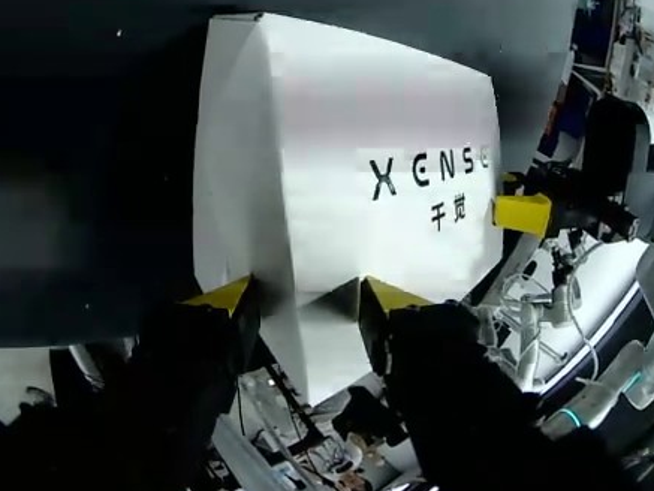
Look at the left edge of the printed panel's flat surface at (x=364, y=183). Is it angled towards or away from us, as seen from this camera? towards
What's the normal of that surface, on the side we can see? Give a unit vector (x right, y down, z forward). [0.65, 0.23, -0.73]
